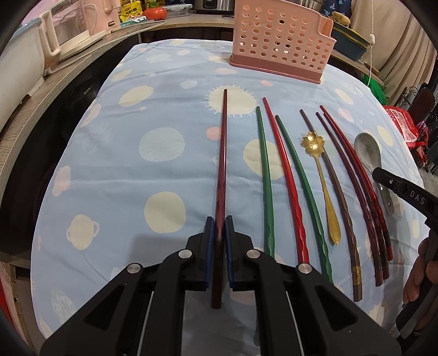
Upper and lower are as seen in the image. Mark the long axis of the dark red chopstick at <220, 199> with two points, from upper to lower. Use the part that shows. <225, 89> and <215, 308>
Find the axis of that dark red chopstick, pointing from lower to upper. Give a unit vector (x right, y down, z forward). x=0.04, y=-0.87, z=0.49
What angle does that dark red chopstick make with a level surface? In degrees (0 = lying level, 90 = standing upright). 2 deg.
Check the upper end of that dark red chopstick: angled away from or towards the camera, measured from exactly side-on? Away from the camera.
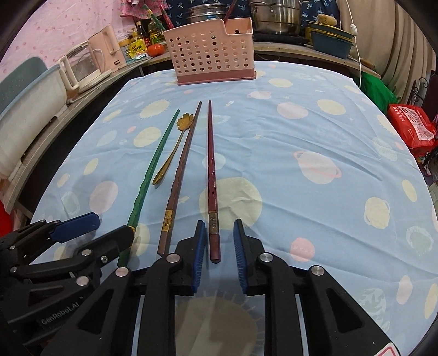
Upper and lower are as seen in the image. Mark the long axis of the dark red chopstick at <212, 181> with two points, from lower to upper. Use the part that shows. <215, 263> and <209, 100>
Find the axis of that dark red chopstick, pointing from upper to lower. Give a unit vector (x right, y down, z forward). x=0.05, y=0.77, z=-0.63
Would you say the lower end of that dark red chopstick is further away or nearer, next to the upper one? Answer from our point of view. Nearer.
